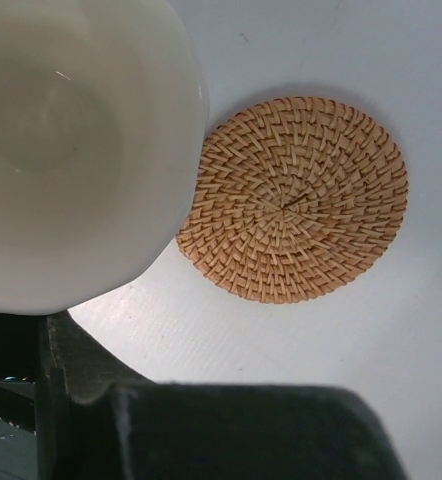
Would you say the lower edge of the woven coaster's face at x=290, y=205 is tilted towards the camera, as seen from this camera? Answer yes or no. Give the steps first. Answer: Normal (right, down, forward): (0.24, 0.30, -0.92)
Result: No
